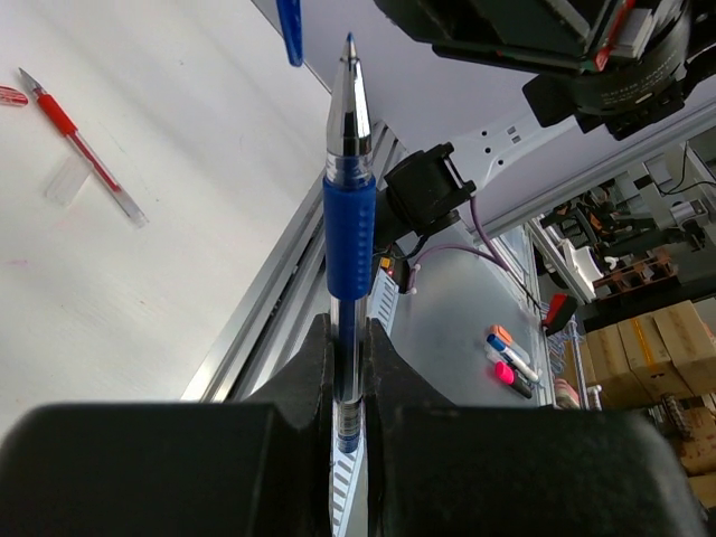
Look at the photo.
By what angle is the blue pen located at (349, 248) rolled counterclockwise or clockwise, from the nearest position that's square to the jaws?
0°

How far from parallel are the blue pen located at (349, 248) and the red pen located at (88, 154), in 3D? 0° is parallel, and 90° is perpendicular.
43°

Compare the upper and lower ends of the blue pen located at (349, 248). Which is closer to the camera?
upper

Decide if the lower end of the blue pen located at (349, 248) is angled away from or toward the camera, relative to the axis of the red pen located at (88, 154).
away

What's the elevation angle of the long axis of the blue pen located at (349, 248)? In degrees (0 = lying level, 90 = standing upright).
43°

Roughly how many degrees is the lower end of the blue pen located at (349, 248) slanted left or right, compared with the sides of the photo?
0°

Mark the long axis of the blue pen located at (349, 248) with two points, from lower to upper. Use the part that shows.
(348, 452) and (350, 35)

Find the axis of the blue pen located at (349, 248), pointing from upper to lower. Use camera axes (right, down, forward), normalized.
x=-0.02, y=0.77, z=0.64

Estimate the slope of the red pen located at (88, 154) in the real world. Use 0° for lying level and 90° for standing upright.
2°

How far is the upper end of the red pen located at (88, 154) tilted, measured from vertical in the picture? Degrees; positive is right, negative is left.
-39

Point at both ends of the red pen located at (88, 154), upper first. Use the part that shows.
(19, 69) and (143, 224)

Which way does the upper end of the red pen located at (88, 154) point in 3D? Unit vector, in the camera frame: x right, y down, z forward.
x=-0.56, y=-0.80, z=-0.19

